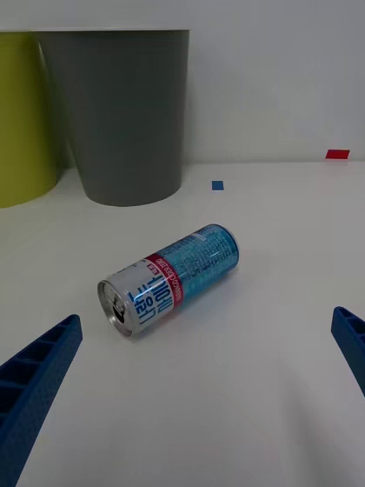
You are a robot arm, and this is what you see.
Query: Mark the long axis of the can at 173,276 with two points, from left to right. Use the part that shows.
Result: 107,318 and 234,237
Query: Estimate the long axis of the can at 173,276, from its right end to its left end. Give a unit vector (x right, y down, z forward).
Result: [-0.73, 0.42, -0.54]
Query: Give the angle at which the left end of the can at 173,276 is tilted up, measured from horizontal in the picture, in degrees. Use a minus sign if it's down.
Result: -32
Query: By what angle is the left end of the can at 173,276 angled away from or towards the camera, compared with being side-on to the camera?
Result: 30 degrees towards
